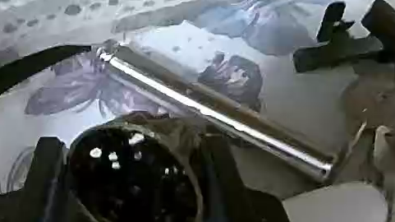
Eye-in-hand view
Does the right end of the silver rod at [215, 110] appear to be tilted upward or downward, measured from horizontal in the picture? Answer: Down
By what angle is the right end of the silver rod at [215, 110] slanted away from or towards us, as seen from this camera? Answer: 14 deg towards
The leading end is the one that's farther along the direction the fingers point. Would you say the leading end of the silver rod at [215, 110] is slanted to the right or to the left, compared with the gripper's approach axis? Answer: Left
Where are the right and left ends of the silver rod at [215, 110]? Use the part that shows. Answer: [334, 170] and [95, 49]
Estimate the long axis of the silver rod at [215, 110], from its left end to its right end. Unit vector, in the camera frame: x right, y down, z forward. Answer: x=0.86, y=0.45, z=-0.26
